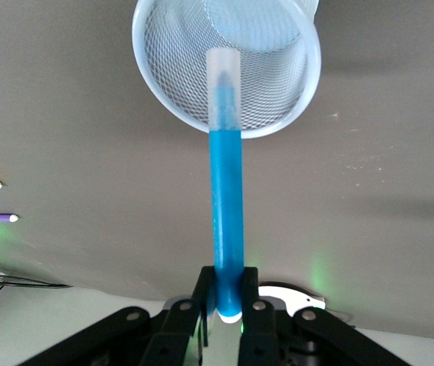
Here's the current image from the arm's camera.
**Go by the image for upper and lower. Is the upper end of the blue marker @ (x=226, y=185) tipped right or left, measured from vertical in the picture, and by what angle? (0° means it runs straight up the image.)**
2 deg left

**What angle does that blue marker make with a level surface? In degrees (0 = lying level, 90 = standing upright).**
40 deg

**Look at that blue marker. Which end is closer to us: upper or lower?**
the upper end

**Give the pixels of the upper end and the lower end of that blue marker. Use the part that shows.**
(x=222, y=49) and (x=231, y=322)

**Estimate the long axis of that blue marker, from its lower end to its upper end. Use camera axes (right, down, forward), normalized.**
(-0.04, -0.98, -0.18)

